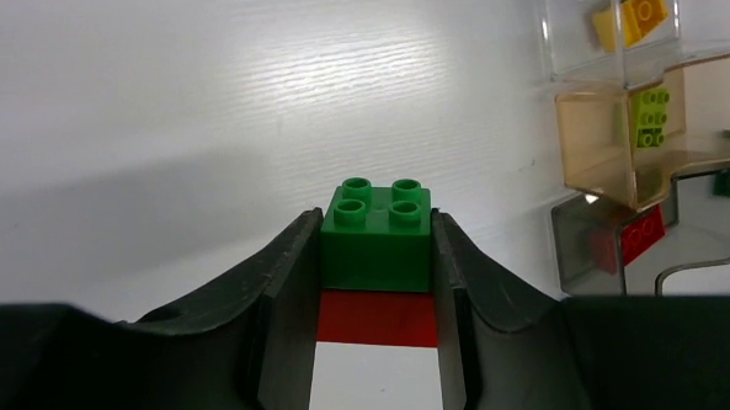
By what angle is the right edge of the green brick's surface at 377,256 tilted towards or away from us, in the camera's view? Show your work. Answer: Normal (right, down, forward): x=-0.12, y=0.46, z=-0.88
Result: Towards by 6 degrees
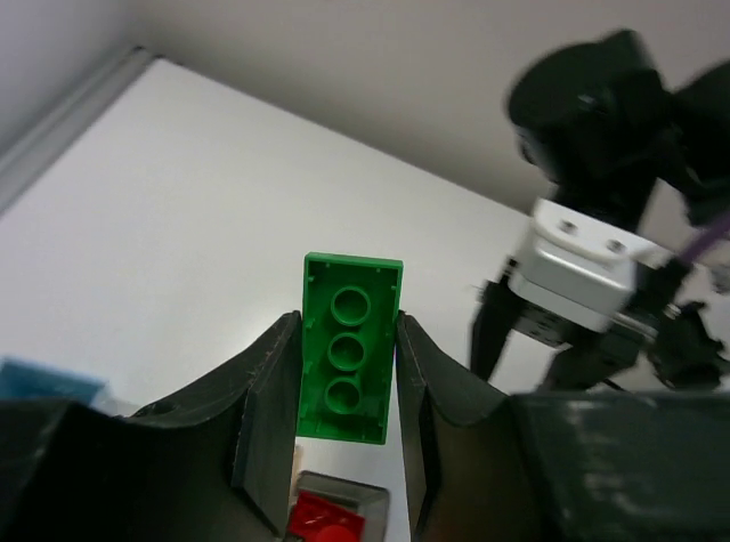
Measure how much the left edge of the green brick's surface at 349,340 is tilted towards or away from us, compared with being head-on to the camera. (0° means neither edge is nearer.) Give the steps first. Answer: Normal (right, down, forward): x=-0.03, y=0.21, z=-0.98
Result: Away by 4 degrees
